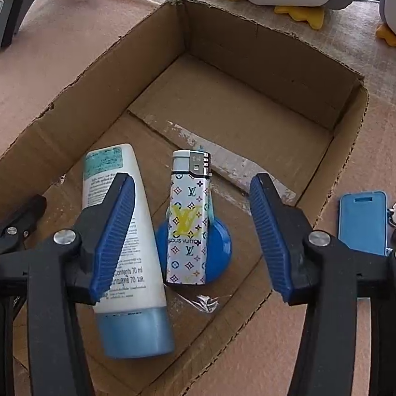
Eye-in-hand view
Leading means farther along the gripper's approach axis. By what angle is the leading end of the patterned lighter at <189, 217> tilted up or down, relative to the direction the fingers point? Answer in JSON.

{"direction": "up", "degrees": 52}

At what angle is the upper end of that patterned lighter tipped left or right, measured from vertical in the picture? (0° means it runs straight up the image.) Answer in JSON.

{"direction": "right", "degrees": 4}

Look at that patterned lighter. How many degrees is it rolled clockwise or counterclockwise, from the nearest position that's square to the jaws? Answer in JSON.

{"direction": "clockwise", "degrees": 5}

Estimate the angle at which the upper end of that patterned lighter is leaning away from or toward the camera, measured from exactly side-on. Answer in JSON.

{"direction": "away", "degrees": 1}

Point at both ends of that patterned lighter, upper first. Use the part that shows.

<193, 150> and <184, 284>

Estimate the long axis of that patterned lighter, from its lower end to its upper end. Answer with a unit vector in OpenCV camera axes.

(0.06, -0.99, 0.08)

